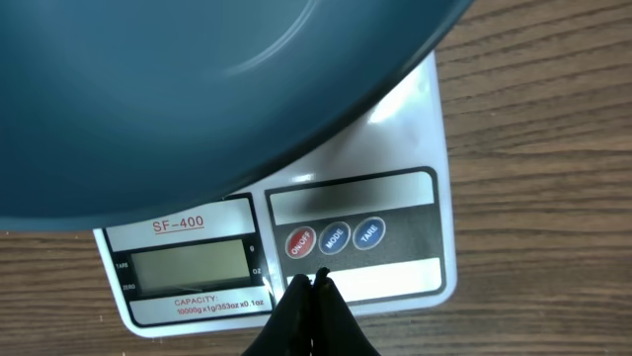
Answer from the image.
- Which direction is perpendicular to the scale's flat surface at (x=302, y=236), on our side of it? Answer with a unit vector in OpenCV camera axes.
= [-0.05, 0.19, -0.98]
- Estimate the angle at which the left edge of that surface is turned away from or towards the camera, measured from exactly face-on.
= 6 degrees away from the camera.
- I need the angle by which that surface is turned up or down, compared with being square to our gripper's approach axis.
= 15 degrees up.
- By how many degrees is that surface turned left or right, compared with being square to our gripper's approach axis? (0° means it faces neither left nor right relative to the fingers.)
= 3 degrees left.
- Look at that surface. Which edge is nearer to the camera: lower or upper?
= The upper edge.
